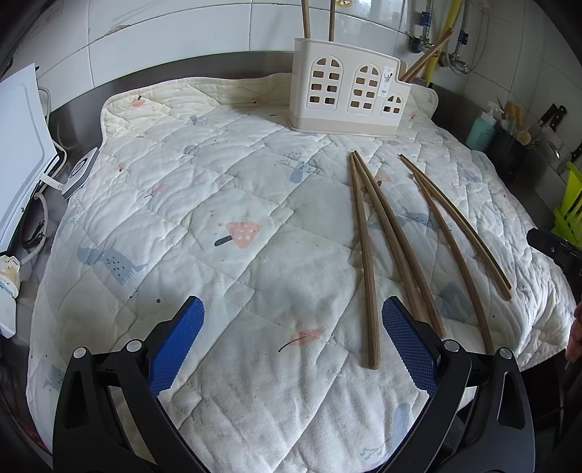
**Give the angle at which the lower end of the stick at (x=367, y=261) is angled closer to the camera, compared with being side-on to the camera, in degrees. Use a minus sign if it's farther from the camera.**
42

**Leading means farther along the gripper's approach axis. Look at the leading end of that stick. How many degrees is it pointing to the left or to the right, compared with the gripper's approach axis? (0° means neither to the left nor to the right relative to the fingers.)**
7° right.

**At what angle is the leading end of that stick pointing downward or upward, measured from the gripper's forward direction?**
35° up.

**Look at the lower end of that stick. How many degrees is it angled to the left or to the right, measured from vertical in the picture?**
6° right.

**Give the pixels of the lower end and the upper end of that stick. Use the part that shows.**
(x=373, y=369) and (x=349, y=154)

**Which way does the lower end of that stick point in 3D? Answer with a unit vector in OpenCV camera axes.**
x=-0.10, y=0.77, z=-0.63

